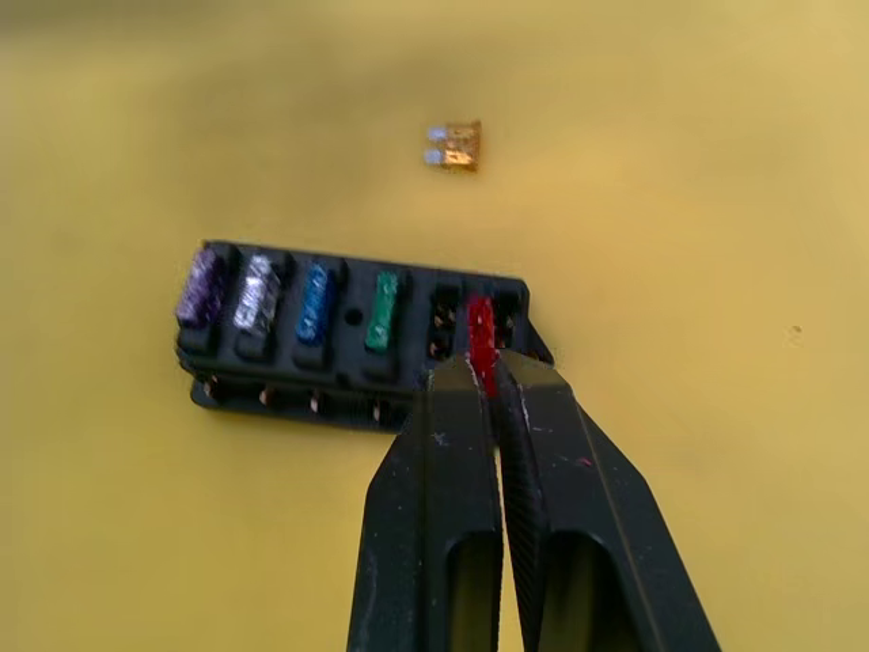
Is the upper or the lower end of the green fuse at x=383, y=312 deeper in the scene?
the upper end

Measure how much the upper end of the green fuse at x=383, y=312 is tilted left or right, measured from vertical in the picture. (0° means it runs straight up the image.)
right by 11 degrees

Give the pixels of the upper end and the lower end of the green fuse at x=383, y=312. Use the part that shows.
x=390, y=272 and x=375, y=352

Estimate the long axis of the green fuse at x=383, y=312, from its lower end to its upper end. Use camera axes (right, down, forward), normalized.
(0.15, -0.94, 0.31)

